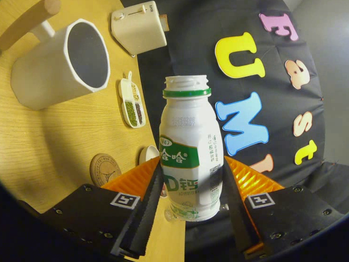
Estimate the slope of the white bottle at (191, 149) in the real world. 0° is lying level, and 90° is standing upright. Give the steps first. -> Ends: lower (196, 221); upper (187, 75)
Axis, upper to lower (right, down, forward): [0.06, 0.97, 0.23]
Up: [0.95, -0.28, -0.11]
Result: 14°
